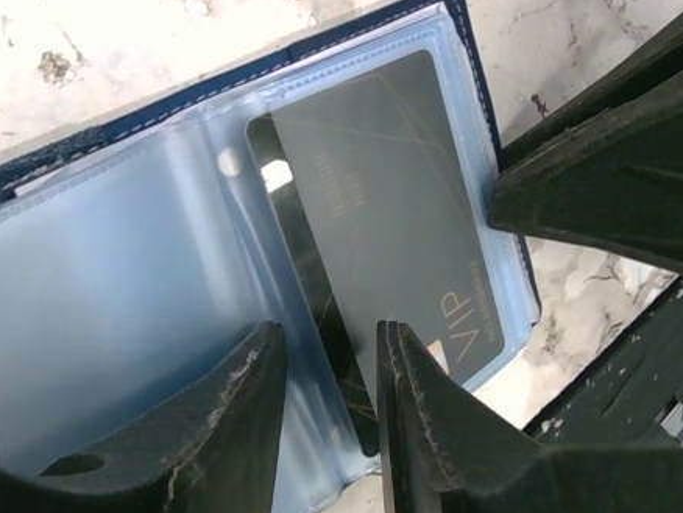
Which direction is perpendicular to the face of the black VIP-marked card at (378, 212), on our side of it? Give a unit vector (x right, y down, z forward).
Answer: x=0.56, y=0.09, z=-0.82
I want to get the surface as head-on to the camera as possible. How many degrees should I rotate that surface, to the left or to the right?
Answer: Turn it to the left by 37°.
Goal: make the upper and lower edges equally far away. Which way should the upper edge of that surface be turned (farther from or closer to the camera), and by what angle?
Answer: Turn it farther from the camera by 3°.
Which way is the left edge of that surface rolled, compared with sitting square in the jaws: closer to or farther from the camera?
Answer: Closer to the camera.
